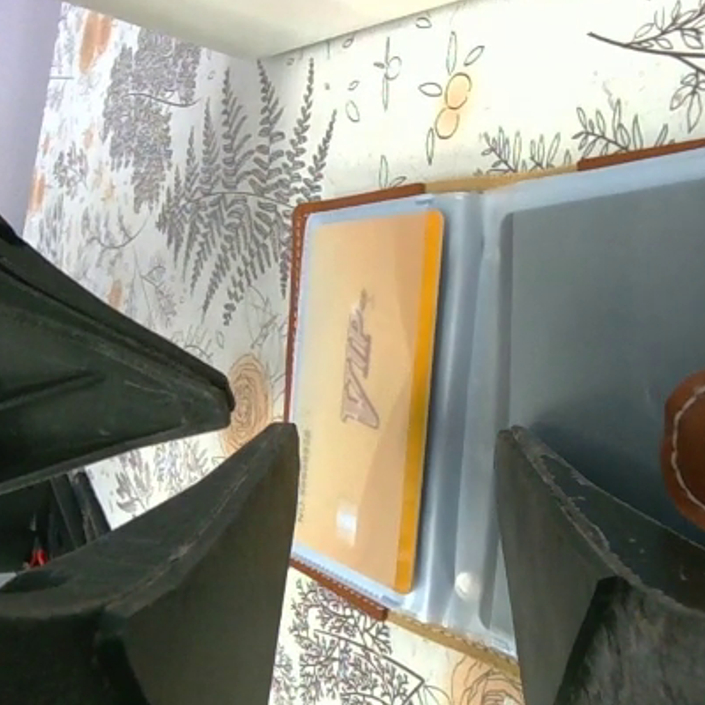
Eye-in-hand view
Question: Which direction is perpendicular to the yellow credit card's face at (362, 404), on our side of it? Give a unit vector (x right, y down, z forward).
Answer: x=-0.82, y=-0.06, z=-0.57

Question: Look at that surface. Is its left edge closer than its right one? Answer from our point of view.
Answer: no

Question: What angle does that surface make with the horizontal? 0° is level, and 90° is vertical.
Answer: 2°

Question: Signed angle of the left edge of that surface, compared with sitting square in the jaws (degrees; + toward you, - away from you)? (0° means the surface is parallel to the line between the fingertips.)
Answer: -51

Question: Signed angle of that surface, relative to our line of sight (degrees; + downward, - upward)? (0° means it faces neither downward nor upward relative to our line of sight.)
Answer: -2

